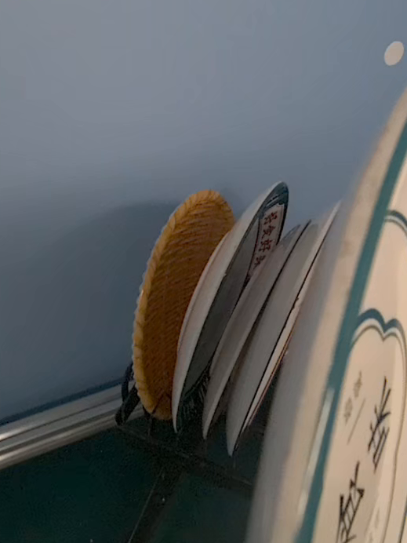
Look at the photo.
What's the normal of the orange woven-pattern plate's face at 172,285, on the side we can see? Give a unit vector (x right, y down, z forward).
x=0.86, y=0.19, z=-0.47
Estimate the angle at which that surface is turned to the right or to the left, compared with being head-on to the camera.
right by 58 degrees
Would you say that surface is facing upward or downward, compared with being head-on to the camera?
down
